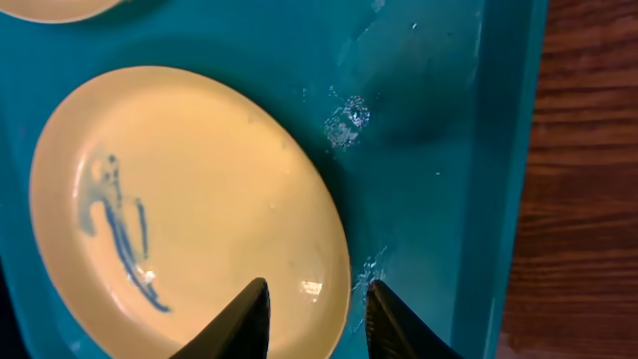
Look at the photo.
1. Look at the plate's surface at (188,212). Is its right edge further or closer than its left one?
closer
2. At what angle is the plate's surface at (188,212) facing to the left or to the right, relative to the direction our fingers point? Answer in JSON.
{"direction": "left", "degrees": 15}
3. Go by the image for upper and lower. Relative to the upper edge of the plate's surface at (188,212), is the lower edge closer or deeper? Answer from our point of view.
deeper
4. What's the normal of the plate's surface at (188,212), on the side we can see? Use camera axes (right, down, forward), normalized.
x=-0.26, y=0.25, z=-0.93
